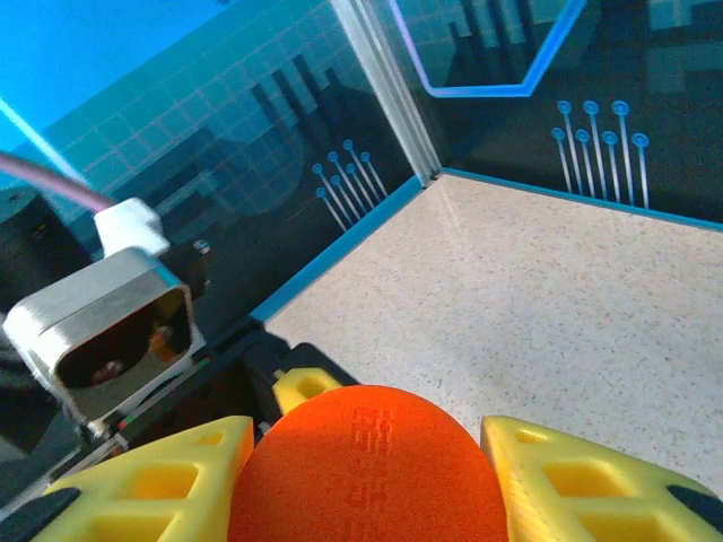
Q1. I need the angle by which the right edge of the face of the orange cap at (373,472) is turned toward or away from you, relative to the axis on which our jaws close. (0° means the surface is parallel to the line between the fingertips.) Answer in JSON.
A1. {"direction": "away", "degrees": 2}

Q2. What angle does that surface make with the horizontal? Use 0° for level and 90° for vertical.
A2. 29 deg

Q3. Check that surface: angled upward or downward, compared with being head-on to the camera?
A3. Up

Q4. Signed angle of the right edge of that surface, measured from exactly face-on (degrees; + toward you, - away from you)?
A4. -2

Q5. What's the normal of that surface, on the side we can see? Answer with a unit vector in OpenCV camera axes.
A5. [0.02, -0.70, -0.71]

